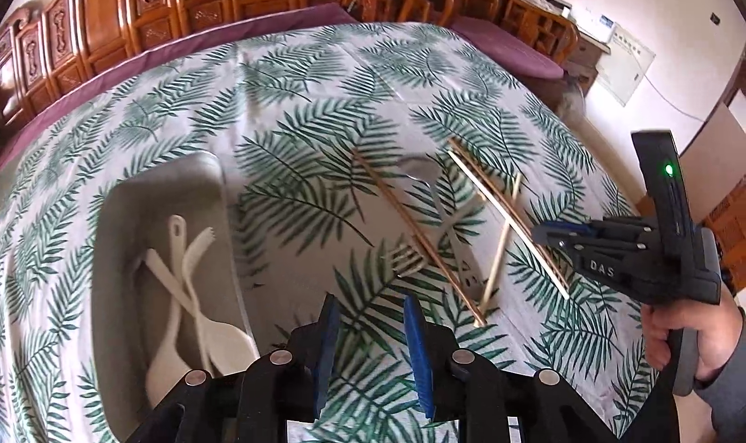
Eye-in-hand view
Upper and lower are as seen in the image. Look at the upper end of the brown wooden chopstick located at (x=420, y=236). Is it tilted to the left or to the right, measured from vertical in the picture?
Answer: To the left.
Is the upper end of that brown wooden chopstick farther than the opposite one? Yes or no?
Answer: Yes.
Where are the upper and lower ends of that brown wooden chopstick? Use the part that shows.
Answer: (x=353, y=149) and (x=485, y=325)
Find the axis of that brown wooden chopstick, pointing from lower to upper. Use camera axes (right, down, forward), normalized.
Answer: x=-0.51, y=-0.74, z=0.44
